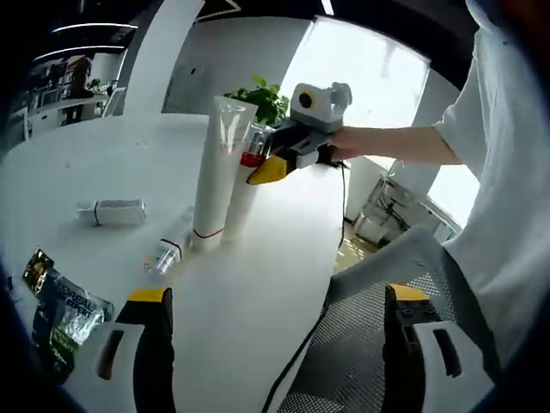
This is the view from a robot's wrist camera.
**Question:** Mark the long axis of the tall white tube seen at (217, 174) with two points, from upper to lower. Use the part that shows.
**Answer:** (236, 99) and (206, 251)

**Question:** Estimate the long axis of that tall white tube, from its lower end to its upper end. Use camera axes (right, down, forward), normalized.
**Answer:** x=0.31, y=-0.83, z=-0.46

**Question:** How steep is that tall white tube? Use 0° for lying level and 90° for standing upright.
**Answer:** 88°

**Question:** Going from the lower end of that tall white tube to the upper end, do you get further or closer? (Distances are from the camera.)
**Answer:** closer

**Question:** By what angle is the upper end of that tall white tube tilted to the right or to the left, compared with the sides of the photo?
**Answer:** 11° right

